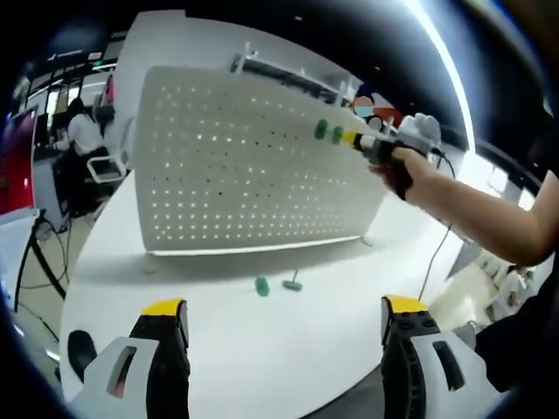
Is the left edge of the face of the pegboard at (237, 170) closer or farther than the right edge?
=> closer
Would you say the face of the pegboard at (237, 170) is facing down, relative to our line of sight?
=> yes
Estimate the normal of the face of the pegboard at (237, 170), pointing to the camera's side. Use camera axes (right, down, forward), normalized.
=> x=0.41, y=0.50, z=-0.76
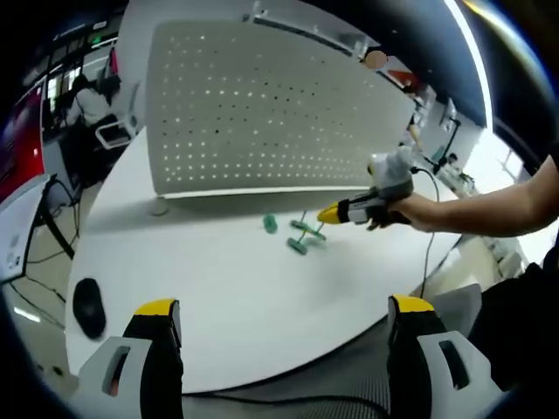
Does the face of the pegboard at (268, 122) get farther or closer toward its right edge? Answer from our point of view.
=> farther
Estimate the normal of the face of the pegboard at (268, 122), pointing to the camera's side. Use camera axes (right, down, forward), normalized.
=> x=0.36, y=0.67, z=-0.66
